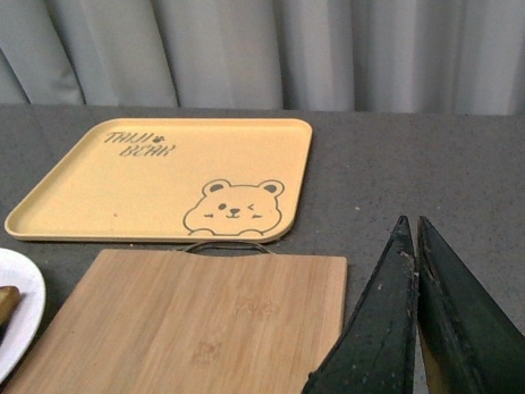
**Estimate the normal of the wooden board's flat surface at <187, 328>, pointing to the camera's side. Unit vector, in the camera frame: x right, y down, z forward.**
[-0.15, -0.75, -0.64]

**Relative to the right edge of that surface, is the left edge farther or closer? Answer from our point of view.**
farther

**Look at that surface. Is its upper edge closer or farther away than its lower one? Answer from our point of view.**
farther away

